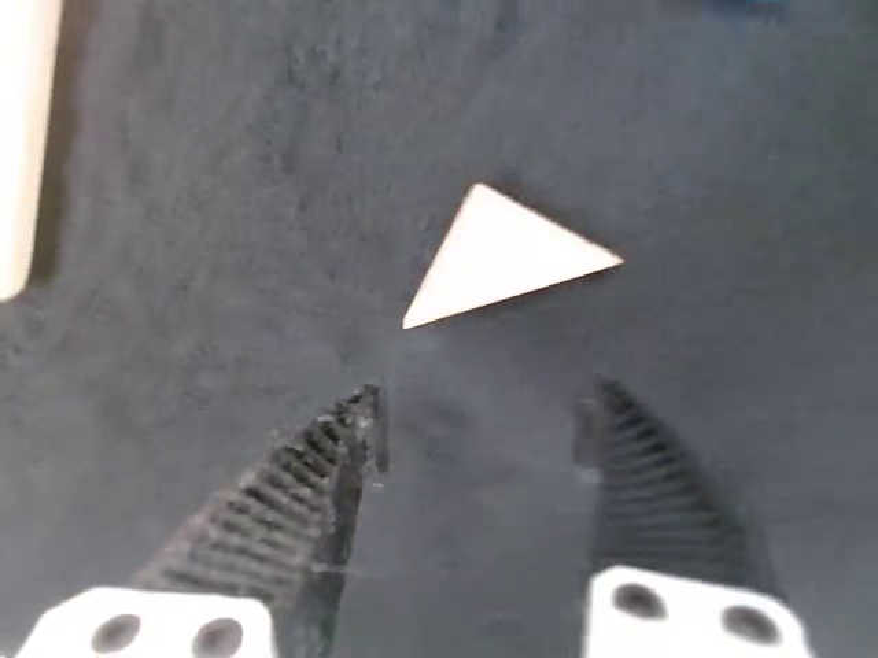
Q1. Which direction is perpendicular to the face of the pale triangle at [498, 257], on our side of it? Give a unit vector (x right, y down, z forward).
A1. x=0.05, y=0.39, z=-0.92

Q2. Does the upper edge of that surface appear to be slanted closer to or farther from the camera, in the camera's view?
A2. Closer

